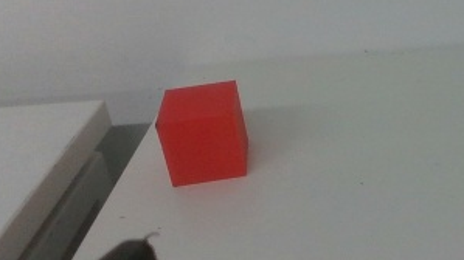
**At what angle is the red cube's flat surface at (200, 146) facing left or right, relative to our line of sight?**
Left by 3°.

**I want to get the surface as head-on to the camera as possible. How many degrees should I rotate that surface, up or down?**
Turn it up by 35°.

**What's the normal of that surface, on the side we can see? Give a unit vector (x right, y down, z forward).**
[-0.01, 0.55, -0.83]

